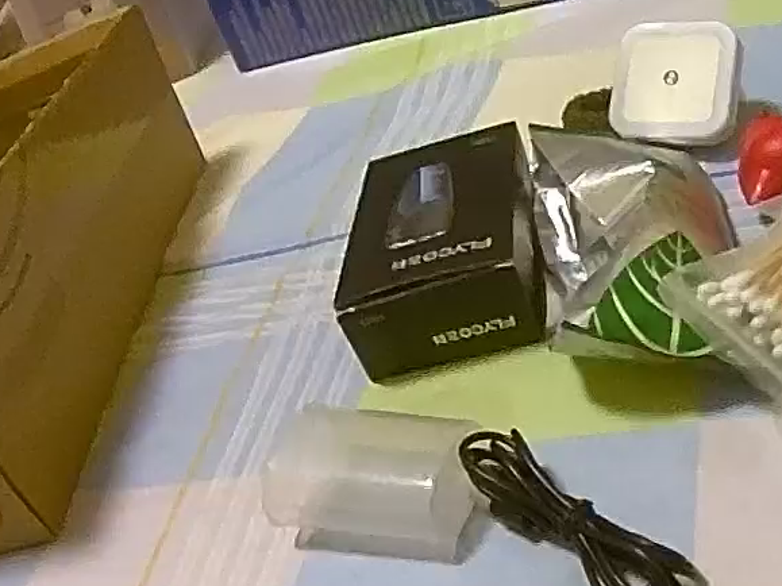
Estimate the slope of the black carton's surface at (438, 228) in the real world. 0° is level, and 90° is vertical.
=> 1°
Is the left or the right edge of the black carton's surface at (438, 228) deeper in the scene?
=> left
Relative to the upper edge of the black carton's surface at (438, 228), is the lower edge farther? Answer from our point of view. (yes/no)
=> no
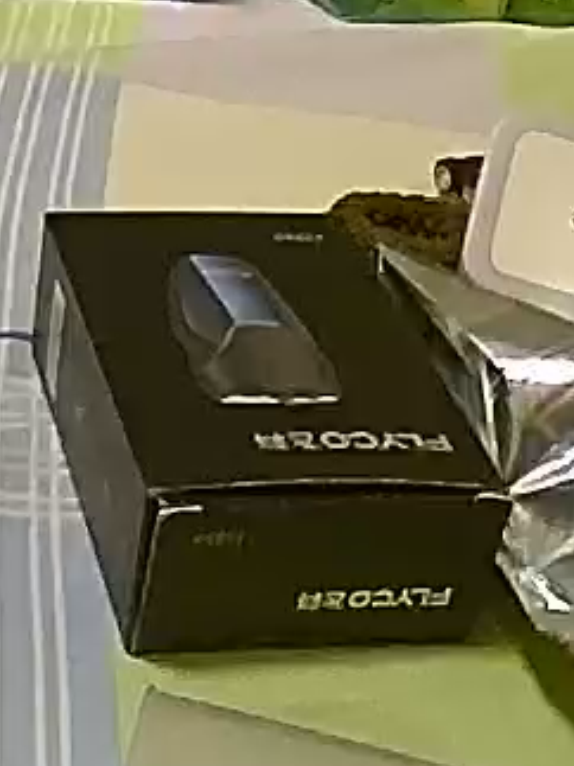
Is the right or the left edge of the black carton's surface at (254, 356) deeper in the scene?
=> right
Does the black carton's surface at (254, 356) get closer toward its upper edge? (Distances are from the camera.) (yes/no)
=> no
